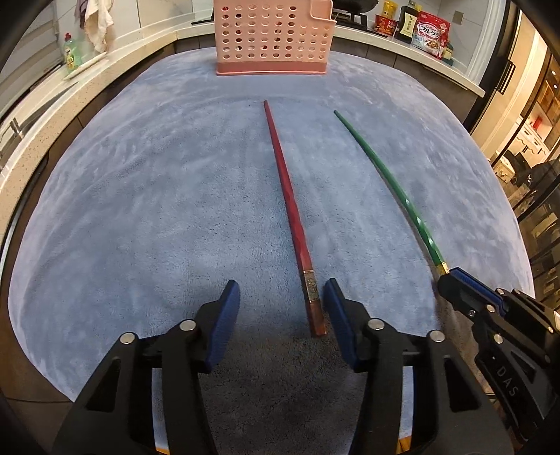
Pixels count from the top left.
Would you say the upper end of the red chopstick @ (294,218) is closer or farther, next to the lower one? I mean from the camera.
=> farther
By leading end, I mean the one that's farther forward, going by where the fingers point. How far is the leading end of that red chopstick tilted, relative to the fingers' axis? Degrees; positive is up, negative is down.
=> 45
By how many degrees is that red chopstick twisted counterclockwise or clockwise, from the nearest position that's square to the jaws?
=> 13 degrees counterclockwise
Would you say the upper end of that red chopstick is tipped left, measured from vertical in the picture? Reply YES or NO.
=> YES
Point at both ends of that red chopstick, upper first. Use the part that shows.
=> (265,101) and (320,337)
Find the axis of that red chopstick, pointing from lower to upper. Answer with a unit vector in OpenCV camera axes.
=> x=-0.16, y=-0.86, z=0.48
